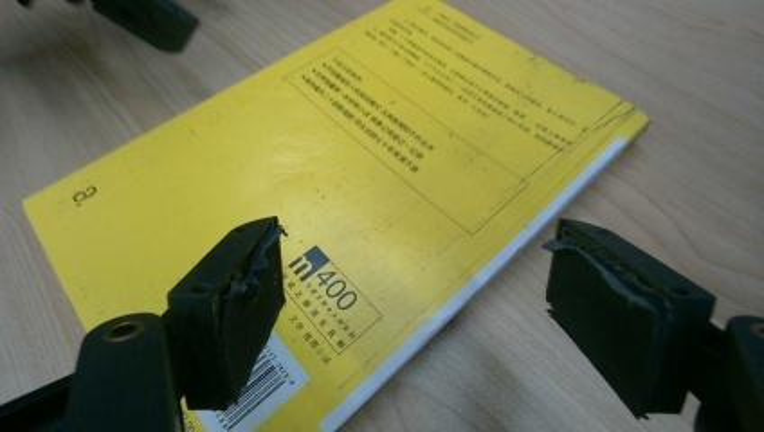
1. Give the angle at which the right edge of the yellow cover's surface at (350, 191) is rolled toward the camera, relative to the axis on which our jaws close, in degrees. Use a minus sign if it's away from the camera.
3
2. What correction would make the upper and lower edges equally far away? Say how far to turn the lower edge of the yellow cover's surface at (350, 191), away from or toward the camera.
Turn it away from the camera by 35 degrees.
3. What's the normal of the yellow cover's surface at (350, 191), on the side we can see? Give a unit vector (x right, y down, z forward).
x=-0.04, y=-0.52, z=-0.85
